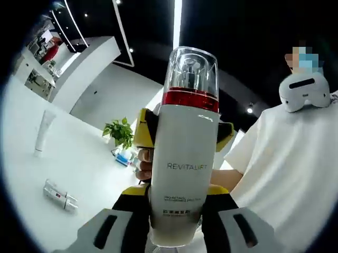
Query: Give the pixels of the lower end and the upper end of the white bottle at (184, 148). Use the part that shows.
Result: (169, 247) and (192, 47)
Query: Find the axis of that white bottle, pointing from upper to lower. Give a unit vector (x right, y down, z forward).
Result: (-0.10, 0.99, -0.03)
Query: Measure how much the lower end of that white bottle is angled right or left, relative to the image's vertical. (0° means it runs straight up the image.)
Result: Left by 6 degrees
